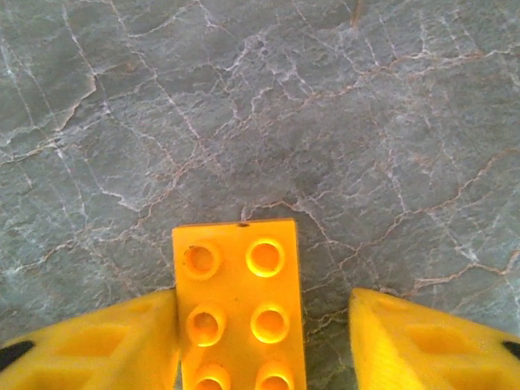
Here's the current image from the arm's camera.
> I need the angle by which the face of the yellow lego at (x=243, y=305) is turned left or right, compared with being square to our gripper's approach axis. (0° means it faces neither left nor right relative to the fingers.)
3° left
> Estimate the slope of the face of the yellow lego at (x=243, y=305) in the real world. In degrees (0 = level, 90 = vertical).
2°
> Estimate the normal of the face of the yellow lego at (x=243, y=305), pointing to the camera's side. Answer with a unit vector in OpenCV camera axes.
[-0.07, 0.06, -1.00]
